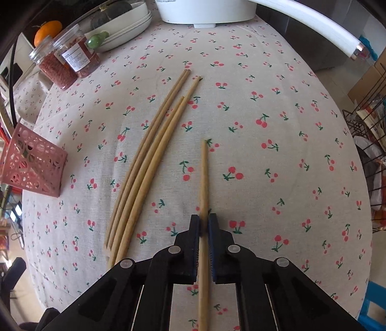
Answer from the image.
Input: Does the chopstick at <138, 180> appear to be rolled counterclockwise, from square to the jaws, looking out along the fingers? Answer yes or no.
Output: No
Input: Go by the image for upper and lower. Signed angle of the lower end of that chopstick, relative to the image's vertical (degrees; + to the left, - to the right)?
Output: 23
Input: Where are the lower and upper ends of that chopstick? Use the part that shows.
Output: <108, 269> and <182, 96>
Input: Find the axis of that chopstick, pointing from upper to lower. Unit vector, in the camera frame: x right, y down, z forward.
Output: [-0.36, 0.89, -0.28]
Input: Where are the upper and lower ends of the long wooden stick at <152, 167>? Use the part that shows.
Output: <200, 76> and <119, 264>
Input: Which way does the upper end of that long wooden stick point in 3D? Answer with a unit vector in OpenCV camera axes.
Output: [0.35, -0.90, 0.26]
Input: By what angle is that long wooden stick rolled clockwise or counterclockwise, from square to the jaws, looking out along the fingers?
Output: Clockwise by 22°
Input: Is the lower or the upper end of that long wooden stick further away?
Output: The upper end
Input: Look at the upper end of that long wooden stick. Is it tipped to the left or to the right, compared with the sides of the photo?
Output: To the right
